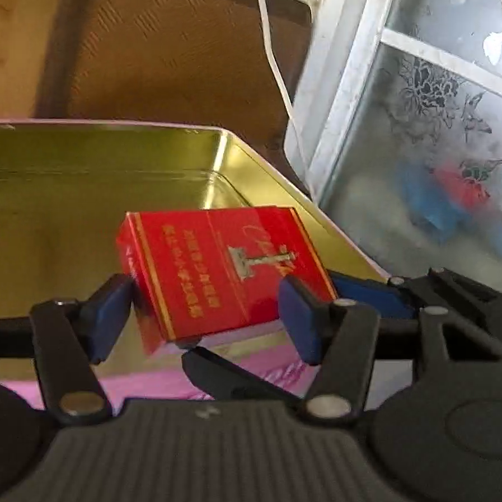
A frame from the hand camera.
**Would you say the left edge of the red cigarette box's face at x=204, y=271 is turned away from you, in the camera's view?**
no

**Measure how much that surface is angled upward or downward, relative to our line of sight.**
upward by 30°

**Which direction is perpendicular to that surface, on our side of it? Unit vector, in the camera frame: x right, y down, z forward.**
(0.37, -0.52, -0.77)

